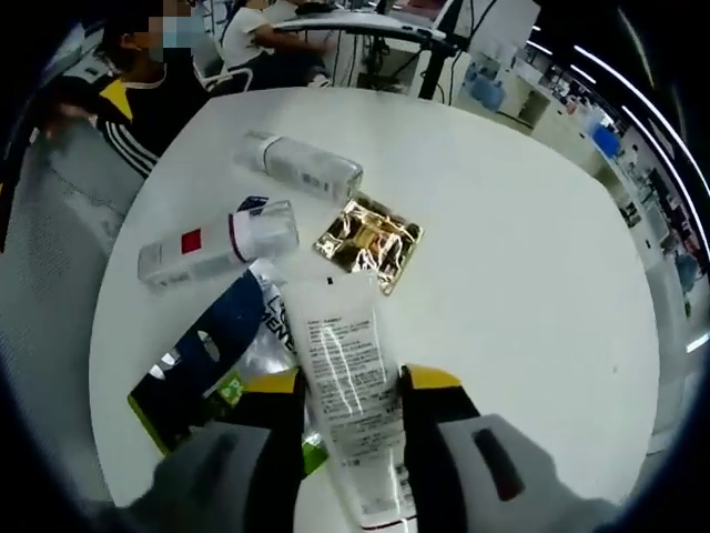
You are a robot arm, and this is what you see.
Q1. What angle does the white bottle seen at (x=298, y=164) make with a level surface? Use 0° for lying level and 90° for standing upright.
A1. 1°

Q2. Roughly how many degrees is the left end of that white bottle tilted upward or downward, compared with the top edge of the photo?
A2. 22° up

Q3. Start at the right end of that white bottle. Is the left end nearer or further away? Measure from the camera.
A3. further away

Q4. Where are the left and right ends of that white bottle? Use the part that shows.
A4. (x=238, y=142) and (x=356, y=190)

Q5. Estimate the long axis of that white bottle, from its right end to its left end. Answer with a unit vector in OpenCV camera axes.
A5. [-0.87, -0.48, 0.11]

